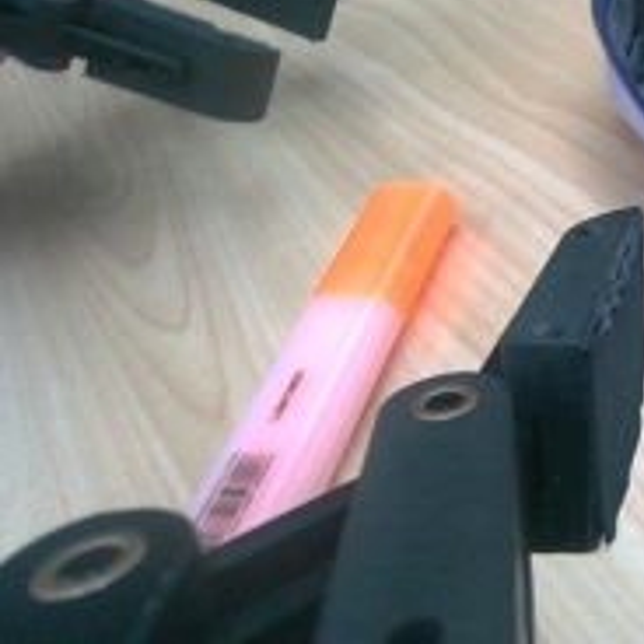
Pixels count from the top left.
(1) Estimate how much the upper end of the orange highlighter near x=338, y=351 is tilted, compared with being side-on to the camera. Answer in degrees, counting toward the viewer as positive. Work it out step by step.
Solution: Ends: upper x=429, y=180; lower x=230, y=552
Axis, lower to upper (right, down, forward): [0.40, -0.82, 0.40]
Result: -24
